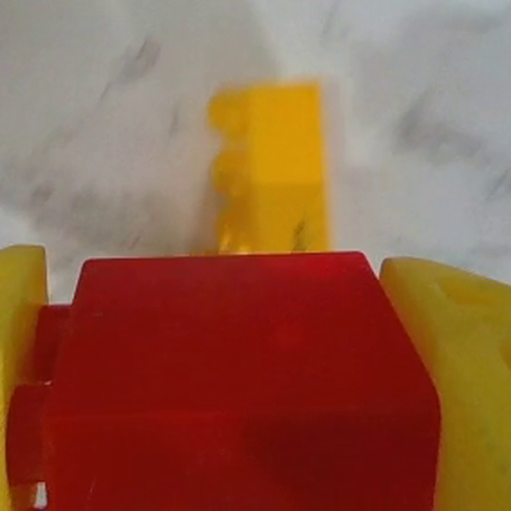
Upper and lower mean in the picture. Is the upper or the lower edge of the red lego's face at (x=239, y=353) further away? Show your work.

Normal (right, down, forward): (0.05, -0.85, -0.52)
Result: The upper edge.

